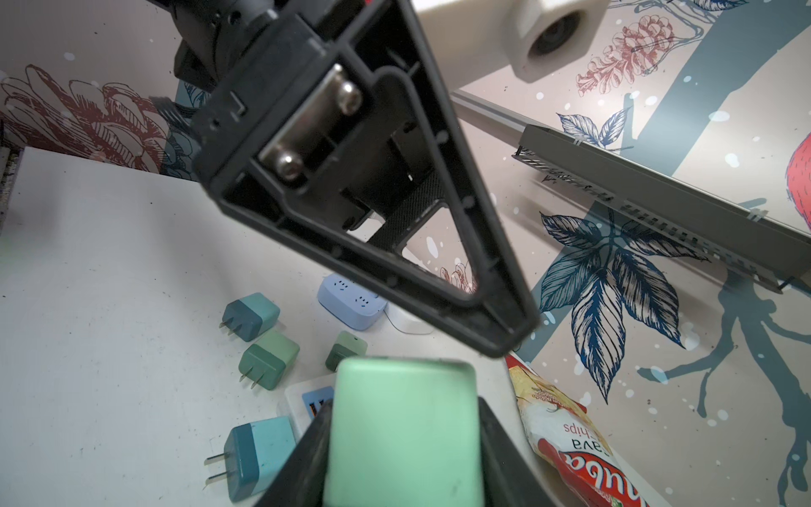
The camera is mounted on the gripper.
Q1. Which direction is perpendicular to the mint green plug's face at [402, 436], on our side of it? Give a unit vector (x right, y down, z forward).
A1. (-0.01, -0.30, -0.95)

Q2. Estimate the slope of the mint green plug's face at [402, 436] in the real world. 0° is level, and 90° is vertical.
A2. 56 deg

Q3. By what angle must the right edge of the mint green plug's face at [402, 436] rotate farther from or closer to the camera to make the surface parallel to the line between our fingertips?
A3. turn it 1 deg farther from the camera

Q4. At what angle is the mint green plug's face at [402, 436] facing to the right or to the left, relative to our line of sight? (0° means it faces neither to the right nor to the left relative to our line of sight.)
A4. 1 deg left

